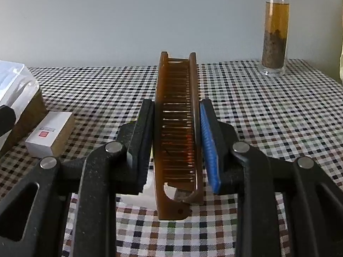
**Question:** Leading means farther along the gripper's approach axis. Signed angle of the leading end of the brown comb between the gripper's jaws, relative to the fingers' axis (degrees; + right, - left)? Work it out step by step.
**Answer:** Ends: upper (x=179, y=52); lower (x=176, y=220)
Axis, lower to upper (right, down, forward): [0.03, -0.94, 0.35]
Fingers: [0.01, -0.58, 0.81]
Result: 2

